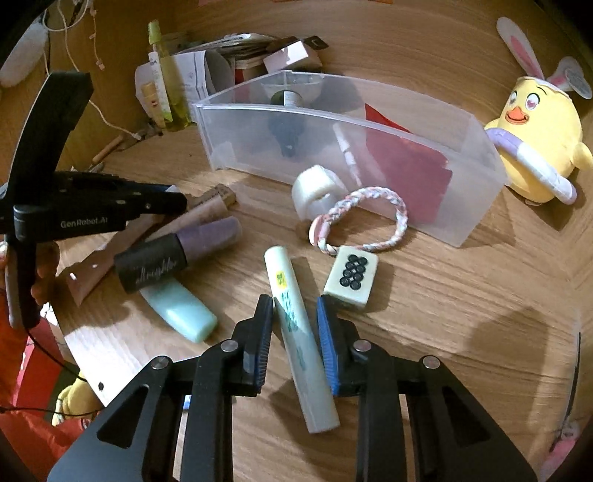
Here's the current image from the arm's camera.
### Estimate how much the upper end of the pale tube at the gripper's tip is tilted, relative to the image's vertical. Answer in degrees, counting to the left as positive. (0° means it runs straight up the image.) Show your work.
Ends: upper (x=275, y=246); lower (x=324, y=431)
Result: 15

